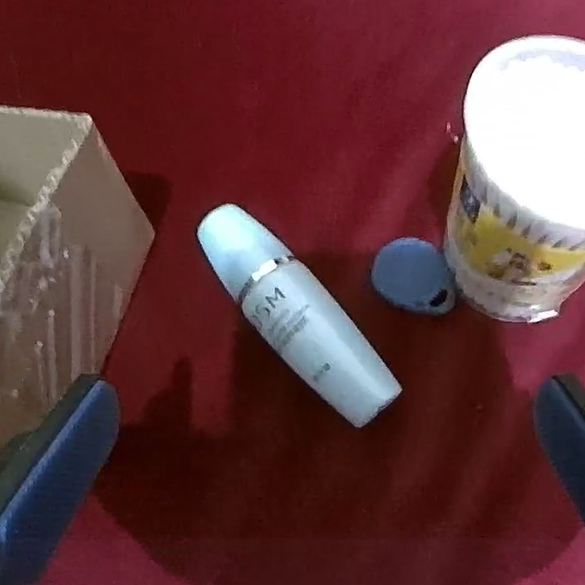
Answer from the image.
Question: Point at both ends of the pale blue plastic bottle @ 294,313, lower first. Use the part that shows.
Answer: 380,413 and 211,210

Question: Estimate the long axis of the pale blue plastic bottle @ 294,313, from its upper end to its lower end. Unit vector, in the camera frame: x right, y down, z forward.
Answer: [0.60, 0.72, -0.34]

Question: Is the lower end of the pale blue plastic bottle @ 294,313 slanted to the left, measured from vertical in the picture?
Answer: nope

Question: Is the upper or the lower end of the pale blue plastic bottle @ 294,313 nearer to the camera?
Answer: lower

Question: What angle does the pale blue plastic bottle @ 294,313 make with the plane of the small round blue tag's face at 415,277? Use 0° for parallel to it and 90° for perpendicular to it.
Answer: 5°

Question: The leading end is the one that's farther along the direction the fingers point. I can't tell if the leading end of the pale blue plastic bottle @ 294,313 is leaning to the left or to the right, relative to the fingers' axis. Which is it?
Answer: left

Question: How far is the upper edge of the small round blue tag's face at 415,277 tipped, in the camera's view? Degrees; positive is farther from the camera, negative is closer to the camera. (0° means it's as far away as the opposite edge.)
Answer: 26

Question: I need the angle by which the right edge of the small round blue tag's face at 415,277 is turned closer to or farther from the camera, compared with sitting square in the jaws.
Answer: 6° closer

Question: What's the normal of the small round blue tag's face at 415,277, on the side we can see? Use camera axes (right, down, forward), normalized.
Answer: [-0.16, -0.41, -0.90]

